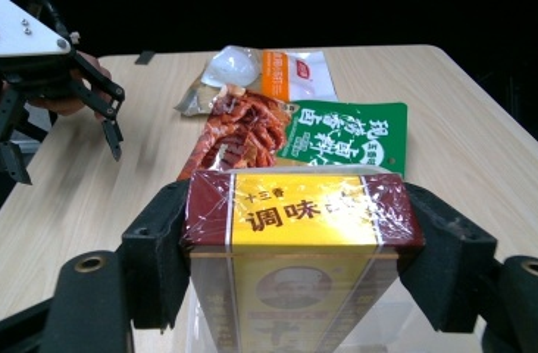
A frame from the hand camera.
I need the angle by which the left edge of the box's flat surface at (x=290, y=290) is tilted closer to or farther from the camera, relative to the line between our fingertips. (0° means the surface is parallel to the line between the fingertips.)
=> closer to the camera by 1°
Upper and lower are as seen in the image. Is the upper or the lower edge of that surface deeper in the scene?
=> the lower edge
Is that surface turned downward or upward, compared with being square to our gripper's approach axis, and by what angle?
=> downward by 28°
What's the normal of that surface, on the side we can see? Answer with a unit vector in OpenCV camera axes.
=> x=0.04, y=0.72, z=-0.69
